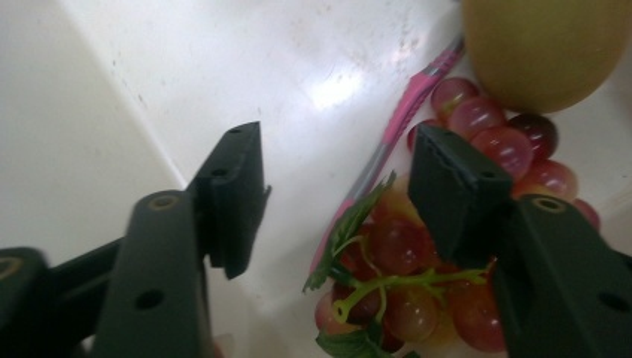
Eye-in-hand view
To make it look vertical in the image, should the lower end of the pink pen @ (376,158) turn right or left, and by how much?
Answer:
turn it right by 32°
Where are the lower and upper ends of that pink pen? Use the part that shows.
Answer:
(306,269) and (455,34)
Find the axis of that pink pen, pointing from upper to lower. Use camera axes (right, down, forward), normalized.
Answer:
x=-0.51, y=0.84, z=0.19
